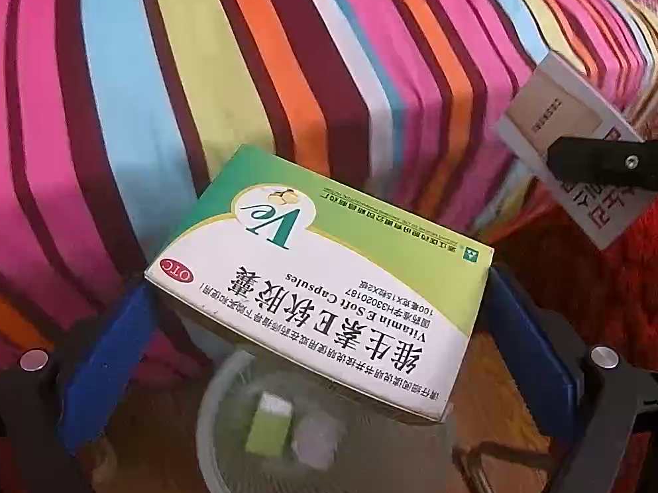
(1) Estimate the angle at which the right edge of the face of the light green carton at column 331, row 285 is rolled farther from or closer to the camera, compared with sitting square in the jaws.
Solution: farther by 5 degrees
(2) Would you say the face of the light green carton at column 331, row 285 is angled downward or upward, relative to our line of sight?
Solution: up
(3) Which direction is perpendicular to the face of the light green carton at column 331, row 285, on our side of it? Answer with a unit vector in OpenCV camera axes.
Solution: x=0.12, y=-0.49, z=-0.86
